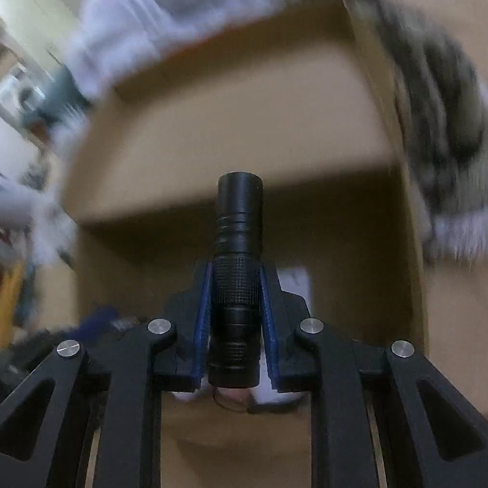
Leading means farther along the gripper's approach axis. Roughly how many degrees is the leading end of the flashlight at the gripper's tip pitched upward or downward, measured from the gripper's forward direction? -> Upward by 52°
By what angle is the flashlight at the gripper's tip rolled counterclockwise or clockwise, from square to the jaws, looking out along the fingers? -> Clockwise by 2°
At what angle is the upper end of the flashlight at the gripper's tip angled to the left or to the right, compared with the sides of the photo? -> To the right by 2°
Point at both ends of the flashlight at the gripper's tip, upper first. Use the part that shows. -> x=241, y=172 and x=234, y=389
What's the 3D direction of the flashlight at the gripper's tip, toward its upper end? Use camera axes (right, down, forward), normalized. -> [0.03, -0.97, 0.23]
